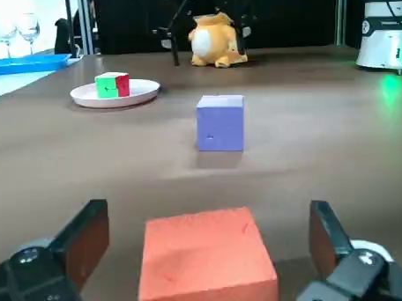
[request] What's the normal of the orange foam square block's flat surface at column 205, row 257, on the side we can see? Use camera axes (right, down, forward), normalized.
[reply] [-0.05, -0.91, -0.40]
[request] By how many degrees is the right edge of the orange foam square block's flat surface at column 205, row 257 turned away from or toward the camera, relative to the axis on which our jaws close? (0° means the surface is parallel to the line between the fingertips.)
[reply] toward the camera by 1°
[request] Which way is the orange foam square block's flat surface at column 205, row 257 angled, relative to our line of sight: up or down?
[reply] up
